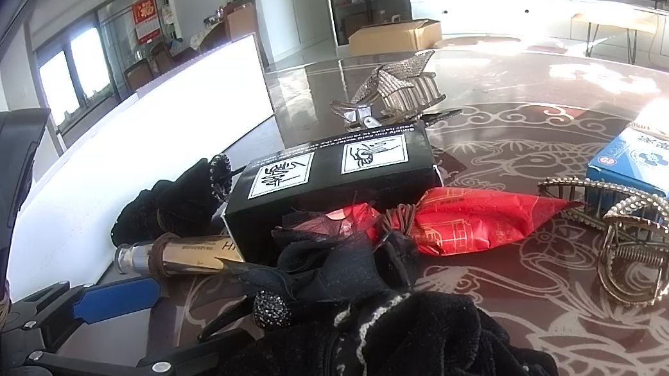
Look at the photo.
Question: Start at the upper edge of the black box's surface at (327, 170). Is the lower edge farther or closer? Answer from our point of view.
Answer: closer

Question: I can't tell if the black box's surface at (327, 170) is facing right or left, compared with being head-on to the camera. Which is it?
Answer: left

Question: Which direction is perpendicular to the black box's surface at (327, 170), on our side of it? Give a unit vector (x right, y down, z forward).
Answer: [-0.23, -0.80, -0.56]

